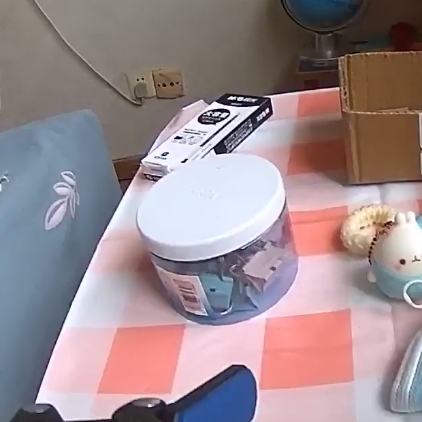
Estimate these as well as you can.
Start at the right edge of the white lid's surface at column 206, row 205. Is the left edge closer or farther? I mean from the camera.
Farther

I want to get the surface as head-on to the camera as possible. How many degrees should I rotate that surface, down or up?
Turn it 55 degrees down

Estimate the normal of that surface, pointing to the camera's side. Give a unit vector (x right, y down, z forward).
(-0.25, -0.79, -0.57)

